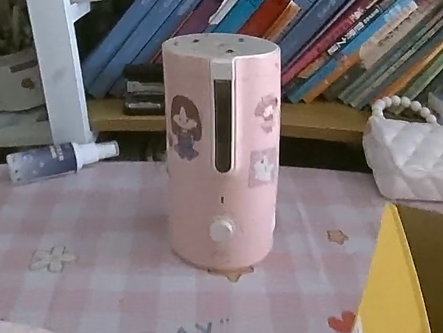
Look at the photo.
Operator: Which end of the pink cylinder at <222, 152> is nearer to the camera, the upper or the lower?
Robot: the upper end
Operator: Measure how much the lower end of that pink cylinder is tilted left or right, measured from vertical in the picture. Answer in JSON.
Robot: {"direction": "right", "degrees": 1}
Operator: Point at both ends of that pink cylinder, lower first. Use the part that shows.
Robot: <220, 270> and <217, 34>
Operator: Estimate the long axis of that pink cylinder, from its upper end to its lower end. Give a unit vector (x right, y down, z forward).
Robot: x=-0.01, y=0.91, z=0.42
